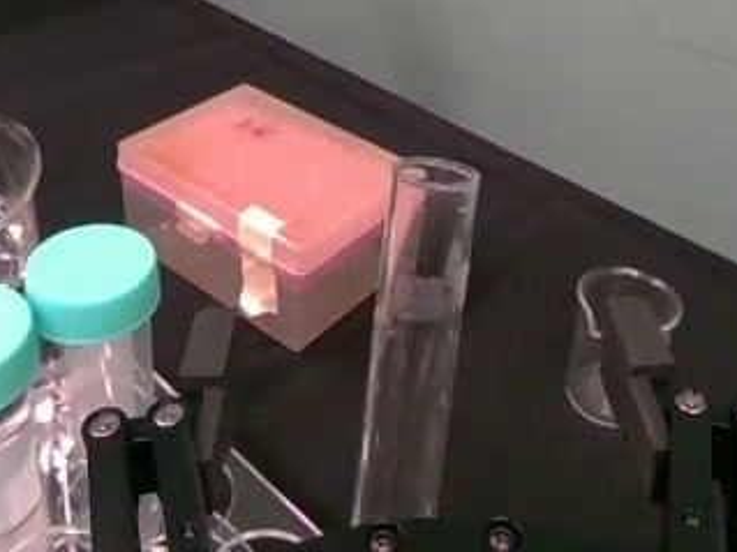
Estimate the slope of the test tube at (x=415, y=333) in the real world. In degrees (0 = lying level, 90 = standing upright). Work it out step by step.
Ends: lower (x=393, y=529); upper (x=435, y=159)
Axis, upper to lower (right, down, forward): (-0.08, 0.85, 0.52)
Up: (0.05, -0.76, -0.64)
Result: 81 degrees

